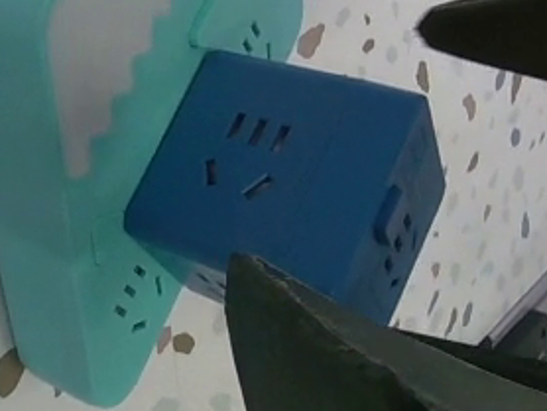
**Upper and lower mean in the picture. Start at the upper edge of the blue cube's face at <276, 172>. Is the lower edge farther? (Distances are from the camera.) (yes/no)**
no

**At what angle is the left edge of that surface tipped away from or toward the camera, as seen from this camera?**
away from the camera by 13°

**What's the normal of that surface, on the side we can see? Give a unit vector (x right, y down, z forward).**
x=-0.20, y=-0.37, z=-0.91

